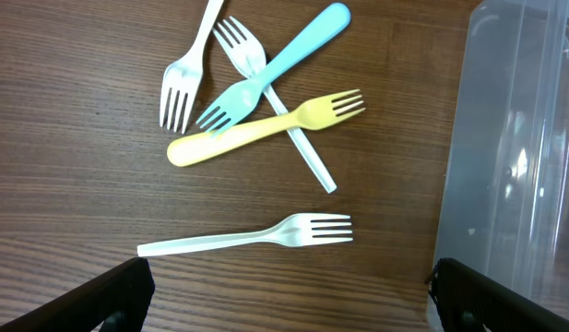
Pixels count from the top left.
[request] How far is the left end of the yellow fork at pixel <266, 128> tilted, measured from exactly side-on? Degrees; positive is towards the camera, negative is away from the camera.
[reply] 3
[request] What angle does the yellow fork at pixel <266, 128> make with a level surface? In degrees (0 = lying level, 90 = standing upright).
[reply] 0 deg.
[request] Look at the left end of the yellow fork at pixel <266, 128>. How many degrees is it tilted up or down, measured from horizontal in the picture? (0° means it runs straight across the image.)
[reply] 17 deg down.
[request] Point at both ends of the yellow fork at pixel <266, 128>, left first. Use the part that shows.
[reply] <168, 157> and <362, 99>
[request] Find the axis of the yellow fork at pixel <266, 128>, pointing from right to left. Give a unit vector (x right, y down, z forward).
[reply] (-0.95, 0.30, -0.07)
